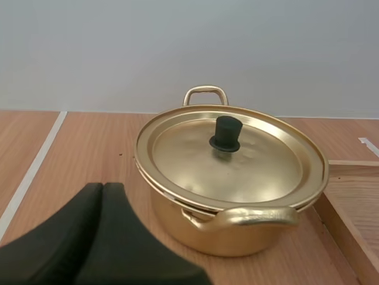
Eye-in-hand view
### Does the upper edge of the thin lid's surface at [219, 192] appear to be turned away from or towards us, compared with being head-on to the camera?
Away.

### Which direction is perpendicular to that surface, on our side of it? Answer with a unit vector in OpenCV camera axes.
(0.04, -0.84, -0.53)

